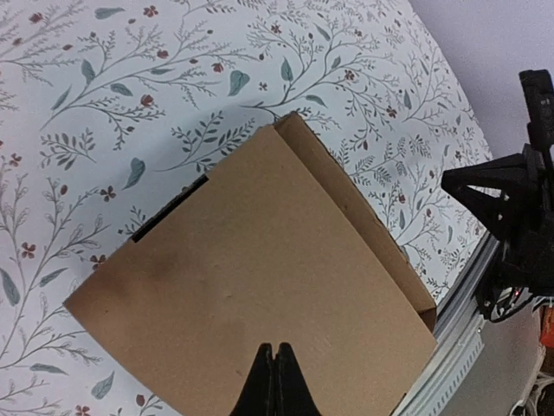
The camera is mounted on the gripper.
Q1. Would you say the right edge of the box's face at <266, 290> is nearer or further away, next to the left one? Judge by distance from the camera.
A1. further away

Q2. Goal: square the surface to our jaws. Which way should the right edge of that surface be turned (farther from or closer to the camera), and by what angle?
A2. turn it 23 degrees closer to the camera

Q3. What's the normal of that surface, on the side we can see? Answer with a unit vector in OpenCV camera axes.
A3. [0.40, -0.15, -0.91]

